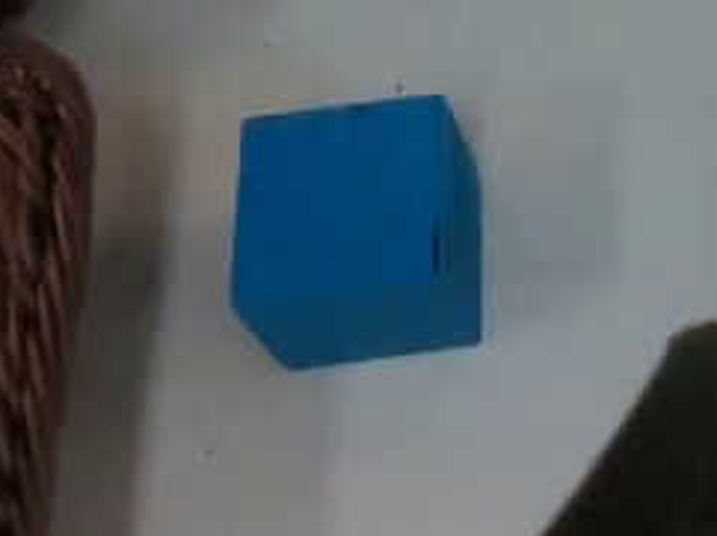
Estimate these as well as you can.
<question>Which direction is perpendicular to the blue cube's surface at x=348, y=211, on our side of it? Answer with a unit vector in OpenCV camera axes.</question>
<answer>x=-0.25, y=-0.38, z=-0.89</answer>
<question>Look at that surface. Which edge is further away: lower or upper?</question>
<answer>Upper.</answer>
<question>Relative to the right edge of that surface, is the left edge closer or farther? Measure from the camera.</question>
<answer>Farther.</answer>
